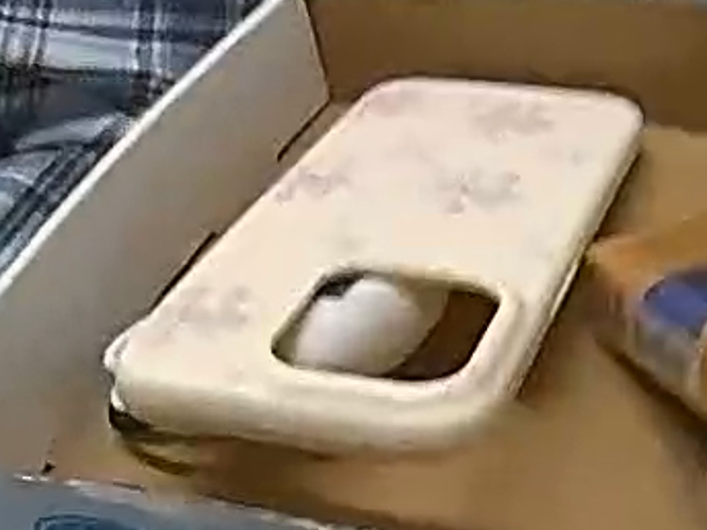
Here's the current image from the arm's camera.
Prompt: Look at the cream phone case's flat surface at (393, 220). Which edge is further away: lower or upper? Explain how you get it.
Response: Normal (right, down, forward): x=-0.07, y=-0.87, z=-0.49
Result: upper

